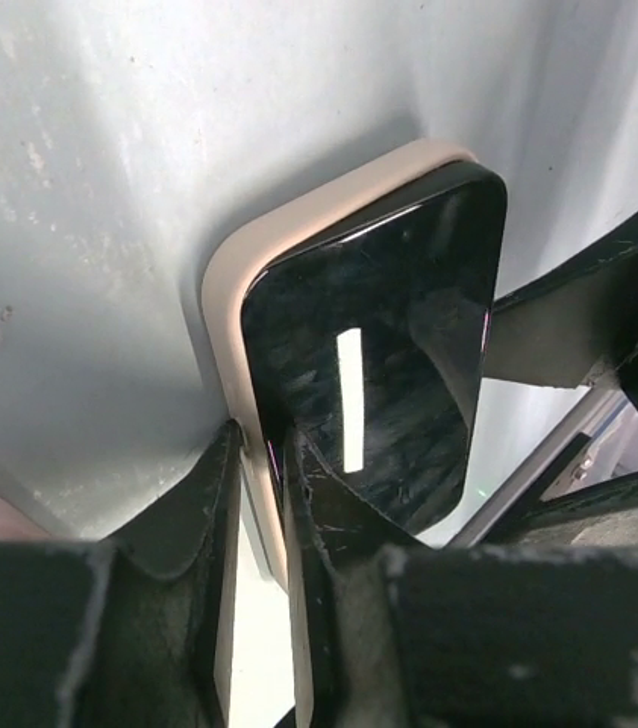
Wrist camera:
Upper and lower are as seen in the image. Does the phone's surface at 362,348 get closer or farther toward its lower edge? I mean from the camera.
Farther.
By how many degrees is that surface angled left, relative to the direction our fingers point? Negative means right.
-30
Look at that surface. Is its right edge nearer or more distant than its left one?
More distant.
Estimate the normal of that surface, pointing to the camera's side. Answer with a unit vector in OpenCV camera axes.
x=0.54, y=0.53, z=-0.65
